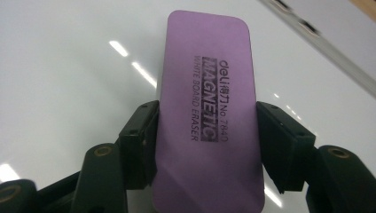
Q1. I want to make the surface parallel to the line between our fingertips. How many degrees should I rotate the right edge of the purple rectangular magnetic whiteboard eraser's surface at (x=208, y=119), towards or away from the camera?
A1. turn it towards the camera by 4°

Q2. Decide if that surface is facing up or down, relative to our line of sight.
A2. up

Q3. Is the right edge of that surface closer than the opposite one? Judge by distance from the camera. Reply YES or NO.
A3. NO

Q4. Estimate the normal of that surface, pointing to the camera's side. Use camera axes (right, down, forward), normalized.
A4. [0.08, -0.26, -0.96]

